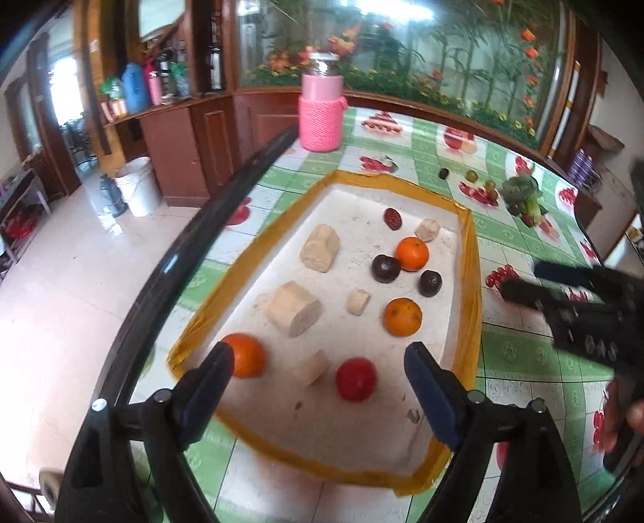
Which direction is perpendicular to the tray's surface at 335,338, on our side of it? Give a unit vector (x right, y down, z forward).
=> [0.06, -0.66, -0.75]
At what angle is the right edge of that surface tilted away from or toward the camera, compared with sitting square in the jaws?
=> Away by 2°.
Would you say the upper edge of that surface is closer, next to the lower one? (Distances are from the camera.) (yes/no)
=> No.
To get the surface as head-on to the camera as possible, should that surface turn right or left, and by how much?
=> Turn it left by 7°.
